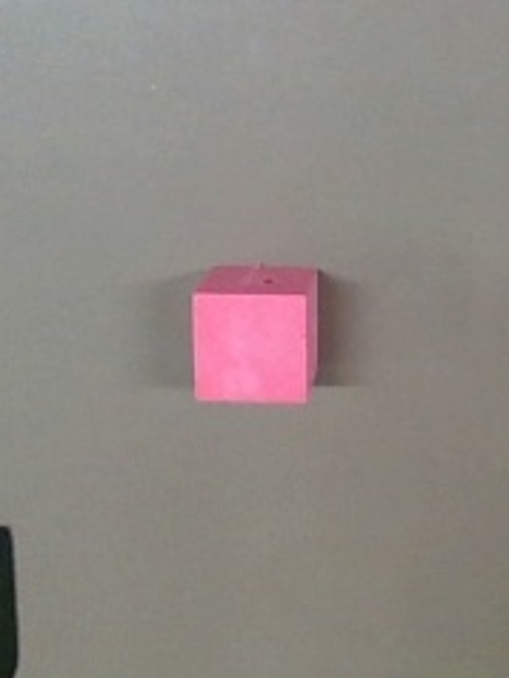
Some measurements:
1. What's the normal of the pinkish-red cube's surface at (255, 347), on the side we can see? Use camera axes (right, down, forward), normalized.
(-0.17, 0.30, -0.94)
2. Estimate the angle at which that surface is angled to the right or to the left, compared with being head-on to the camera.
Left by 10 degrees
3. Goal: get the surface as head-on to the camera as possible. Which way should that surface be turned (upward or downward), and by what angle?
Turn it up by 18 degrees
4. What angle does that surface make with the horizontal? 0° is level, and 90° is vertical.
2 degrees
